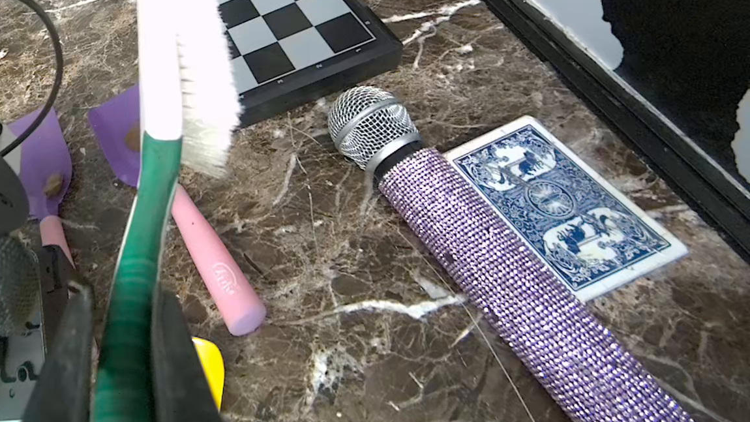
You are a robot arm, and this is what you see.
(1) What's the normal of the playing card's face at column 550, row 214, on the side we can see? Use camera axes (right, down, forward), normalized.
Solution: [0.12, -0.37, -0.92]
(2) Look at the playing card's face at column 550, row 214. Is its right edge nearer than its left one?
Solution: no
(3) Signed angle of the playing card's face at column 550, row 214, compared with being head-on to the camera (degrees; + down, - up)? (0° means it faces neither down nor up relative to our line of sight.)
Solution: -25
